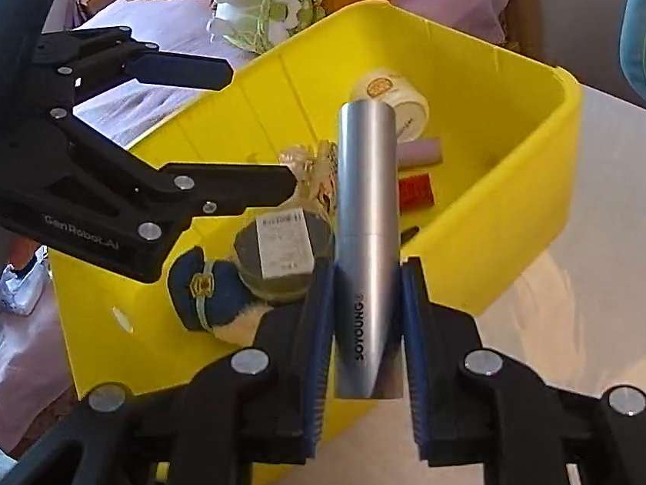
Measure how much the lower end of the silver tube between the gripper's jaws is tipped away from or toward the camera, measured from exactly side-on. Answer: 22 degrees toward the camera
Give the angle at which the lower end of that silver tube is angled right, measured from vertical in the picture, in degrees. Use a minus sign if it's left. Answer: -2
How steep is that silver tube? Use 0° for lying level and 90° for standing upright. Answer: 12 degrees
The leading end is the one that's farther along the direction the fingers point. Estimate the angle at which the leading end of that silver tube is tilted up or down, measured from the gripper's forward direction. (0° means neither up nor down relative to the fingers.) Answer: 44 degrees up
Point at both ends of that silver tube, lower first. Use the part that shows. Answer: (364, 399) and (373, 97)
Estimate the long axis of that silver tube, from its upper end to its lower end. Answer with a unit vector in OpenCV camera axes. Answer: [-0.07, 0.94, -0.35]
